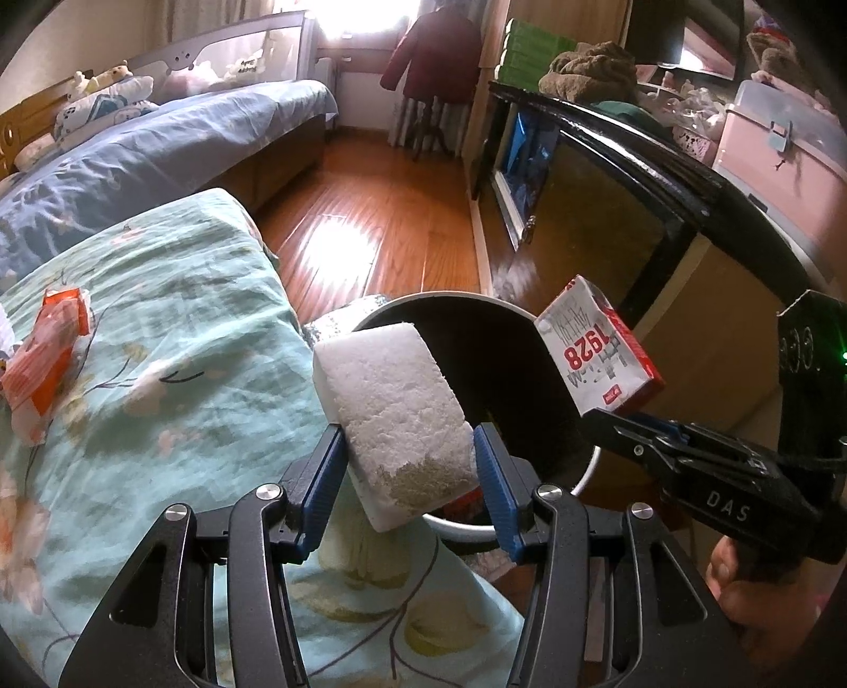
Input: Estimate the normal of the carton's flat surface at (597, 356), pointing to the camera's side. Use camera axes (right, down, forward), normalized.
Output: x=-0.81, y=-0.20, z=-0.55
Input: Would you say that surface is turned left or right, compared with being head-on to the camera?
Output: Left
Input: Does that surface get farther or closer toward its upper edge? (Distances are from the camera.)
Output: Farther
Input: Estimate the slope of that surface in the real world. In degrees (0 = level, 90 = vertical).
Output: 67 degrees
